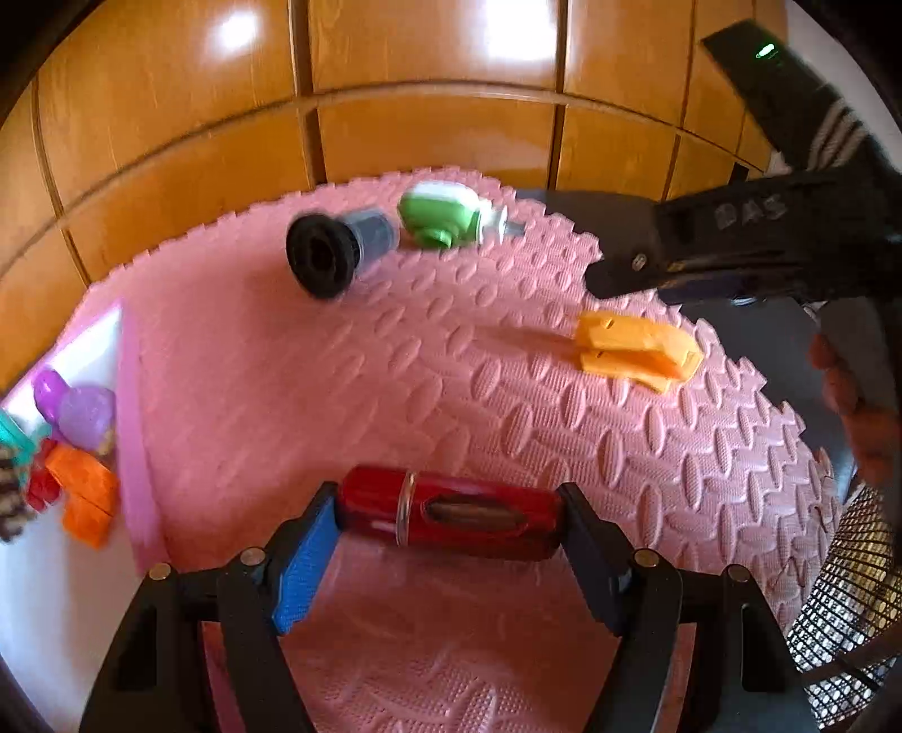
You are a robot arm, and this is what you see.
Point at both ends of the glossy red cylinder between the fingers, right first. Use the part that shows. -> [561, 529] and [336, 493]
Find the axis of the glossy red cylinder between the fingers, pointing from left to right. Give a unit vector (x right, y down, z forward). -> [0.99, 0.13, -0.10]
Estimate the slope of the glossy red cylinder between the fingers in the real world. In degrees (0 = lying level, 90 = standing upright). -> 0°
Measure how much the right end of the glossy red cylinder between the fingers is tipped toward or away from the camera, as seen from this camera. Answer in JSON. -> {"direction": "toward", "degrees": 3}
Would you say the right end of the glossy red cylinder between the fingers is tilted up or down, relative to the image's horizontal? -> down
